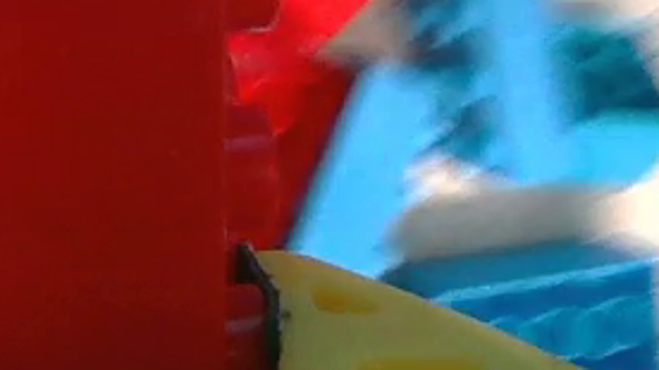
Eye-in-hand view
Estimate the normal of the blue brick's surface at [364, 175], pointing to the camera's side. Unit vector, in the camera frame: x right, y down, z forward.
[0.39, 0.20, -0.90]
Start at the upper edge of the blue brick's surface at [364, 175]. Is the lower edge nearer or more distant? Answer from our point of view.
More distant.
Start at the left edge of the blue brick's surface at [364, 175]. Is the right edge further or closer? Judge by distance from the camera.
Further.
